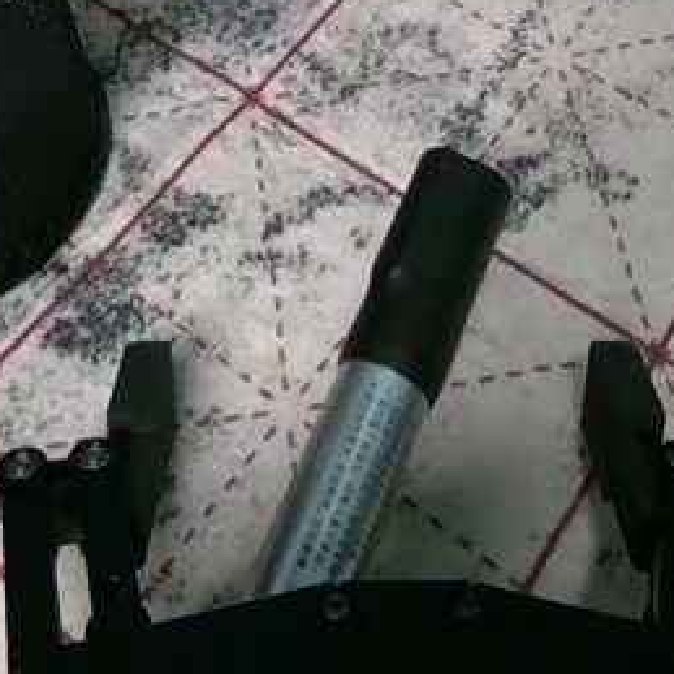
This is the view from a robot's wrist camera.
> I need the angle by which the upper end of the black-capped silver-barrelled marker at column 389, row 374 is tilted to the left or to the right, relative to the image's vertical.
To the right by 22 deg
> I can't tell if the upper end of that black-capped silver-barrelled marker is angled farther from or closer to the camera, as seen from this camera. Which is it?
Farther from the camera
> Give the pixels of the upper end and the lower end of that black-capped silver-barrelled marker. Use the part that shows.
column 474, row 159 and column 295, row 612
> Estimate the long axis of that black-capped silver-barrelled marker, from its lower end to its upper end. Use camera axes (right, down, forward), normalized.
[0.39, -0.87, 0.29]
